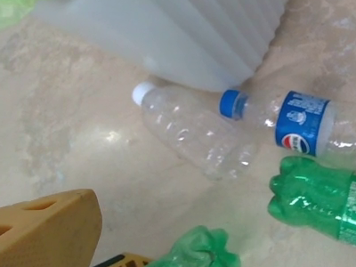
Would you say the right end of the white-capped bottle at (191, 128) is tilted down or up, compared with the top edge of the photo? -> Down.
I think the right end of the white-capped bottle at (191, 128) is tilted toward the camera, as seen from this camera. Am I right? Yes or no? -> Yes.
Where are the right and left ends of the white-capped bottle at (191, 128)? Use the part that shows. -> (244, 171) and (138, 84)
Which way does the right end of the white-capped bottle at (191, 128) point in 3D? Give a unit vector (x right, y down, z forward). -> [0.61, 0.54, -0.58]
